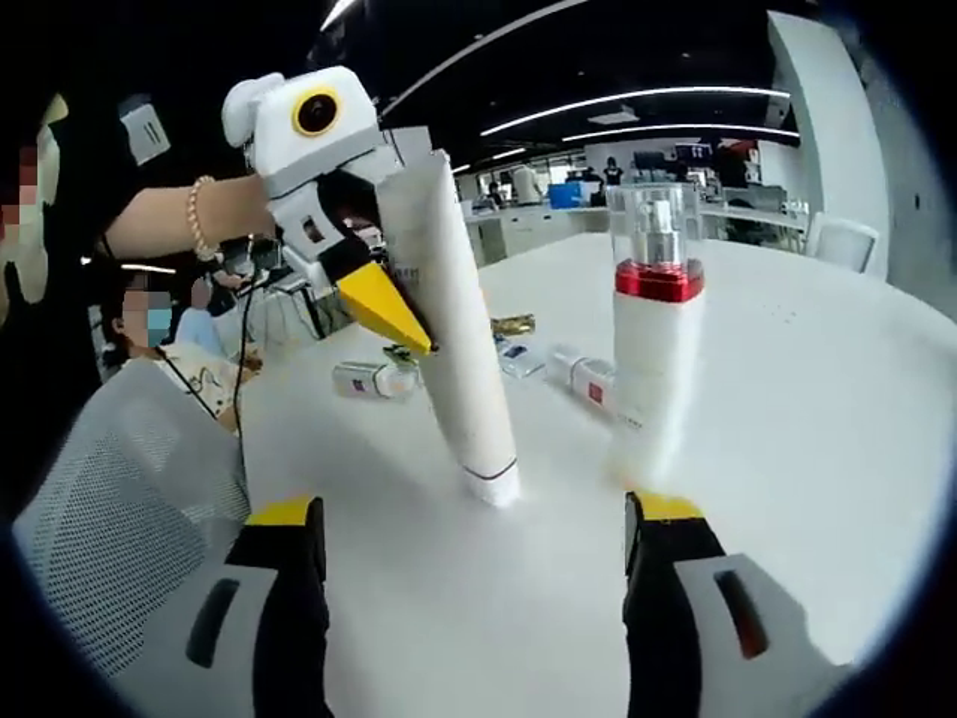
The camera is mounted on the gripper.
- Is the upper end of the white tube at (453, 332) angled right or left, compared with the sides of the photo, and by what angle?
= 14 degrees left.
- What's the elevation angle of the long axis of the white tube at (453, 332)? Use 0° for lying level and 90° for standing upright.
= 89 degrees.
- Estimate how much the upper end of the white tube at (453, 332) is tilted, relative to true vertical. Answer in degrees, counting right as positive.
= 1
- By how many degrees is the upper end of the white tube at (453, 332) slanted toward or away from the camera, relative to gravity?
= 0 degrees.
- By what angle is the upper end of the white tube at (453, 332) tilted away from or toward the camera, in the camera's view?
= 30 degrees toward the camera.
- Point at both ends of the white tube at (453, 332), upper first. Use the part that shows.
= (411, 158) and (498, 506)
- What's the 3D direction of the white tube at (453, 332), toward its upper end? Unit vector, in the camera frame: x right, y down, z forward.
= x=-0.19, y=-0.87, z=-0.46
